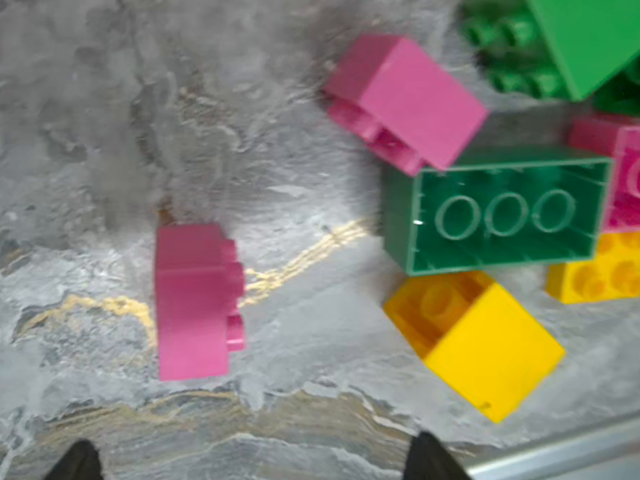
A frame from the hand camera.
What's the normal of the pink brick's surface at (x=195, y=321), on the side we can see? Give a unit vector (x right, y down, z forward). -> [0.28, 0.40, -0.87]
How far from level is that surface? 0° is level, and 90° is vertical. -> 1°
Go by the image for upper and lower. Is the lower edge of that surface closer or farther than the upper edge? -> farther
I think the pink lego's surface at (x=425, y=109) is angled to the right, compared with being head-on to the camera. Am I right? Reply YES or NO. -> YES
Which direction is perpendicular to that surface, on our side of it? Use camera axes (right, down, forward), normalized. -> [0.26, 0.40, -0.88]
